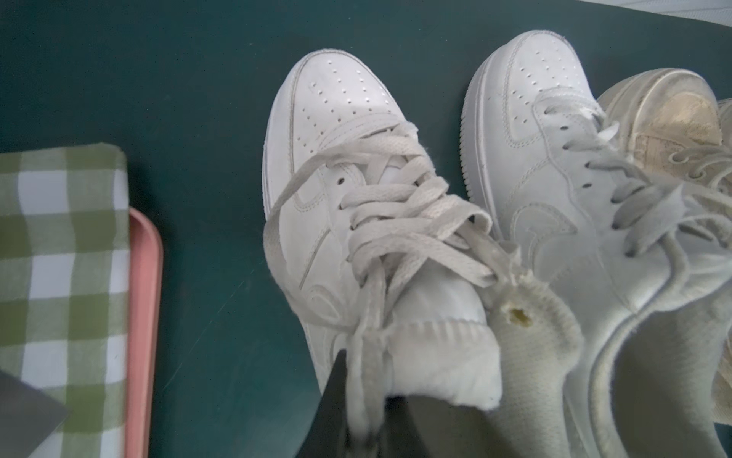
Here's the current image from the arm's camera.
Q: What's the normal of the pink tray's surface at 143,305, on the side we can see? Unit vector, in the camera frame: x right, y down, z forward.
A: x=0.04, y=-0.11, z=-0.99
